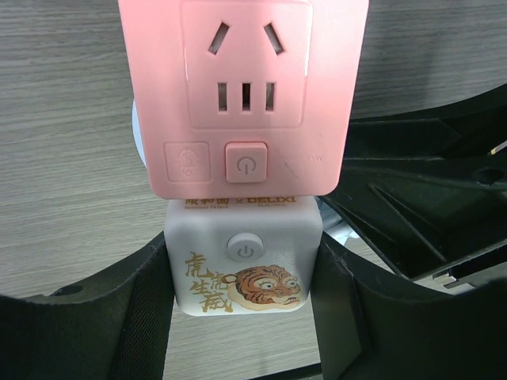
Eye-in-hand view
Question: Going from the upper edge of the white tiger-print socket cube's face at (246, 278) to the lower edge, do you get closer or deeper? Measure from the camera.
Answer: Deeper

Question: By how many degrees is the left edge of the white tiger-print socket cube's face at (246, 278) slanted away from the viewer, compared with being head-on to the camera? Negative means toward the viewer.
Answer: -4

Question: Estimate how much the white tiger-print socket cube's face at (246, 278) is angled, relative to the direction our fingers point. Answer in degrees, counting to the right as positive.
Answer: 4

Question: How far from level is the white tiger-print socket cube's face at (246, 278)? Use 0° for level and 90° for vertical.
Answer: 8°

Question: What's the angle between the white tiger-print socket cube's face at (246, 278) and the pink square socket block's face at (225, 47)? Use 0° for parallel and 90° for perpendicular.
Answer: 2°

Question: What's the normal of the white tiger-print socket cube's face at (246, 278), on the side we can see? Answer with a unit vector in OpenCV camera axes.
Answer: [0.07, 0.49, -0.87]

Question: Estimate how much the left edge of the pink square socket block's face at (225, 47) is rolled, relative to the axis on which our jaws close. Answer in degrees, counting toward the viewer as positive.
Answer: 2

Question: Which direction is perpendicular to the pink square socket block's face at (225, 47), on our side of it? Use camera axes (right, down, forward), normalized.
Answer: [0.04, 0.48, -0.88]

